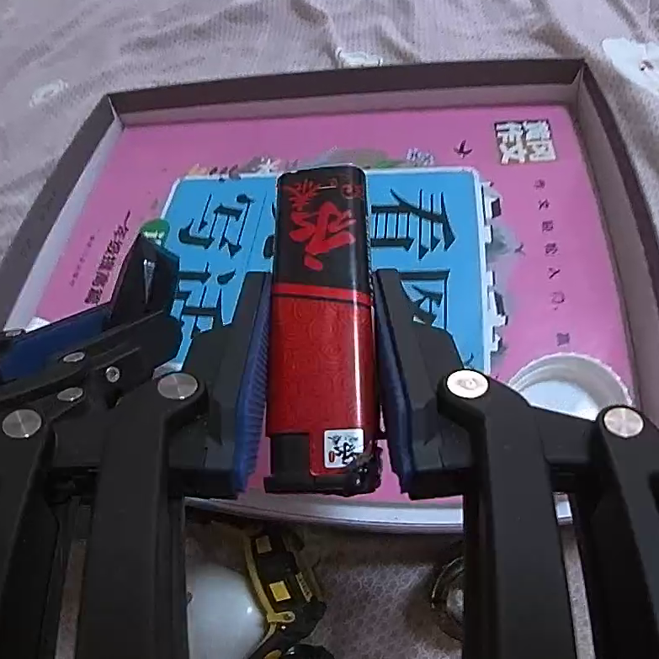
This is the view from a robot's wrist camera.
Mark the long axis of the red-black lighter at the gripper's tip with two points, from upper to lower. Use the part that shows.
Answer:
(315, 166) and (330, 495)
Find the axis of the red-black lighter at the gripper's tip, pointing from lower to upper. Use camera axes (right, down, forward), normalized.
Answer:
[-0.05, -0.93, 0.36]
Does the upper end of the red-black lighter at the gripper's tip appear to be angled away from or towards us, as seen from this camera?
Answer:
Away.
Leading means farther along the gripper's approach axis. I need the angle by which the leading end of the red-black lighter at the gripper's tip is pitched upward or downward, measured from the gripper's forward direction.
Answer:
35 degrees up.
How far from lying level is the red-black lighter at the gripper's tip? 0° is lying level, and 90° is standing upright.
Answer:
4 degrees.
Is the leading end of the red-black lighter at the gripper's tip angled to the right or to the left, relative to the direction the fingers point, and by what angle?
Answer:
3 degrees left.
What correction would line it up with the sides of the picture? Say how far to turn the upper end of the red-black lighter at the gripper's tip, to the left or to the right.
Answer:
Turn it 3 degrees right.
